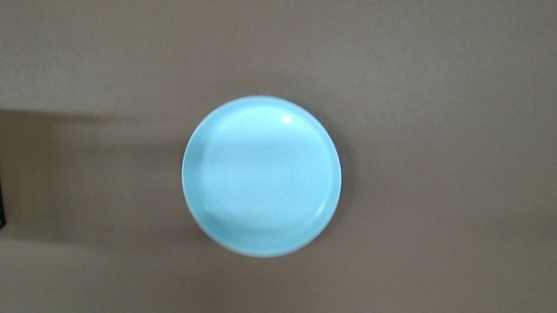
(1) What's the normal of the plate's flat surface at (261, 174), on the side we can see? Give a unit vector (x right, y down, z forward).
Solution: [-0.11, 0.11, -0.99]
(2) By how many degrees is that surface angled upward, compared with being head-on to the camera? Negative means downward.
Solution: -10
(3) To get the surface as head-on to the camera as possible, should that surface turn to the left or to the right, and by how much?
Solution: turn it 9 degrees to the right
